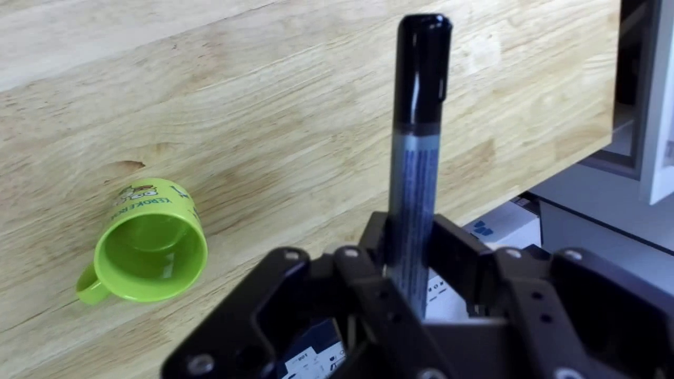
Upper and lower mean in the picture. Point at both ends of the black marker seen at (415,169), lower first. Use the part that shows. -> (403,316) and (428,14)
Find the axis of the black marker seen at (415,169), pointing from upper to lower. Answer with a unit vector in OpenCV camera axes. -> (-0.02, 0.95, 0.31)
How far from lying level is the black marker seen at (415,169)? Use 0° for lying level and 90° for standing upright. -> 2°
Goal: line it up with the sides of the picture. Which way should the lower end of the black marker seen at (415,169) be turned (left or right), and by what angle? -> turn it 5° right
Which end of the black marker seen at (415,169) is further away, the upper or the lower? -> lower
